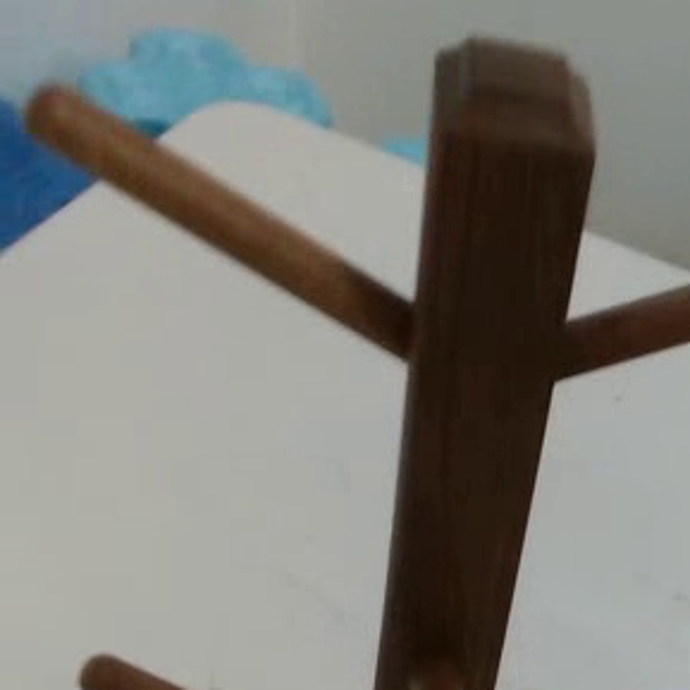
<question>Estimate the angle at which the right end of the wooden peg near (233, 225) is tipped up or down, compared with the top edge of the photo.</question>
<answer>31 degrees down</answer>
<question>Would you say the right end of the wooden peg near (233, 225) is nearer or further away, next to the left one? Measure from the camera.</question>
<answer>further away</answer>
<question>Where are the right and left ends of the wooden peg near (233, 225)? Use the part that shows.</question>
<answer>(417, 337) and (30, 101)</answer>
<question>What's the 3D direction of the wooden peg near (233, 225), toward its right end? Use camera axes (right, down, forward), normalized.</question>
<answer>[0.82, 0.48, 0.31]</answer>
